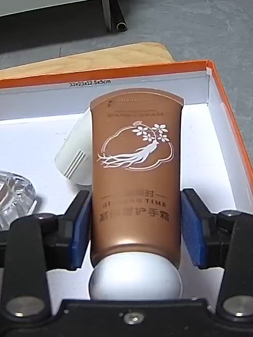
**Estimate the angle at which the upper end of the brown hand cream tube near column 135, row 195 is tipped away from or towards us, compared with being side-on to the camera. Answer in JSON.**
{"direction": "away", "degrees": 38}

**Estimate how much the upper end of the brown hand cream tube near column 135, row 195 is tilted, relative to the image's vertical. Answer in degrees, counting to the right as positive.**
-1

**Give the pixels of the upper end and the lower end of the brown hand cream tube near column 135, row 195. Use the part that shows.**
column 133, row 88 and column 137, row 300

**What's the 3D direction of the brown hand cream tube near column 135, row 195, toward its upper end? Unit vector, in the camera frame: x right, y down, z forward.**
x=0.00, y=-0.78, z=0.63

